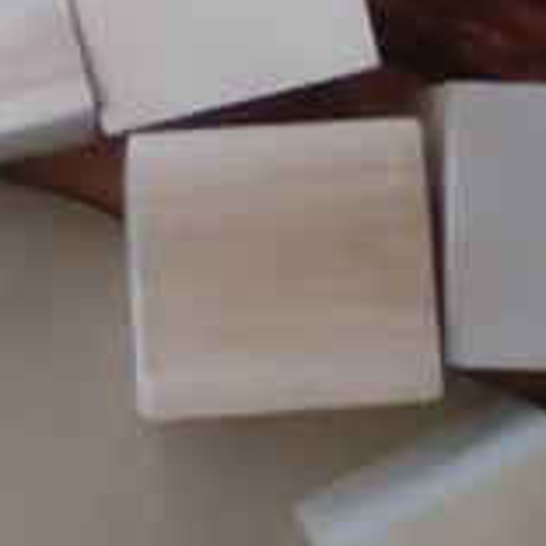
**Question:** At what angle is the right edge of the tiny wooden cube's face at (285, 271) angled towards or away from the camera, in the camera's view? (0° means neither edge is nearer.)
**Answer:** 5° away from the camera.

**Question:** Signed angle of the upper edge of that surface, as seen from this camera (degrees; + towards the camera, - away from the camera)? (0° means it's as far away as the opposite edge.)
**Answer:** -1

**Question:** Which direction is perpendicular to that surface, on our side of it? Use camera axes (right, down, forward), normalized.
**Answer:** (0.08, -0.01, -1.00)

